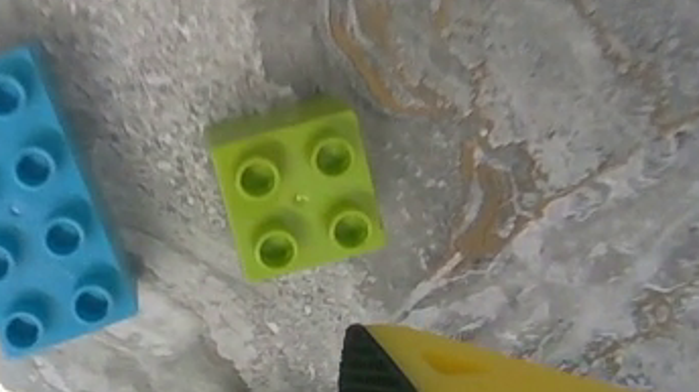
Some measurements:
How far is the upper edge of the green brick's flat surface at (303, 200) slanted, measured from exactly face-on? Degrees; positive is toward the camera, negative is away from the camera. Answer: 16
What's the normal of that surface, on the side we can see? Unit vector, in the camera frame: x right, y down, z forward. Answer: x=0.18, y=0.26, z=-0.95
